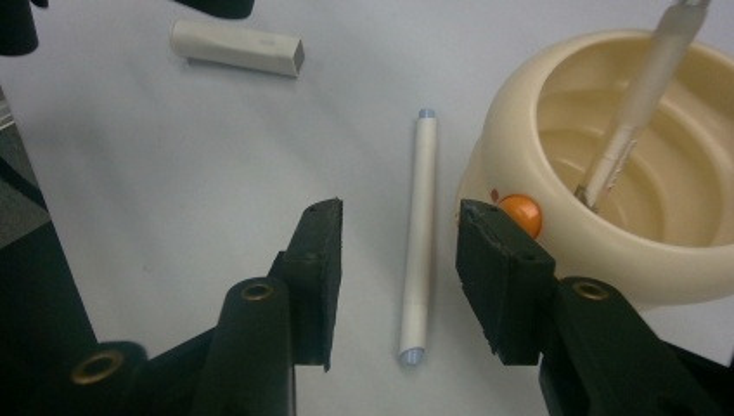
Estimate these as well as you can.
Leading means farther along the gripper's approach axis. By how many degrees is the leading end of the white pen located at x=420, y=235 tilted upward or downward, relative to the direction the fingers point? 52° up
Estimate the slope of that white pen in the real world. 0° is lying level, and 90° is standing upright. 1°
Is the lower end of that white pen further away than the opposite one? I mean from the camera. nope
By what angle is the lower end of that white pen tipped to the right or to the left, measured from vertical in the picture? 4° left
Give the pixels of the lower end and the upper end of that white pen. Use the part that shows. x=411, y=365 and x=429, y=109
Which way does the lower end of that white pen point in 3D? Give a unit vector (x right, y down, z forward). x=-0.12, y=0.93, z=-0.36
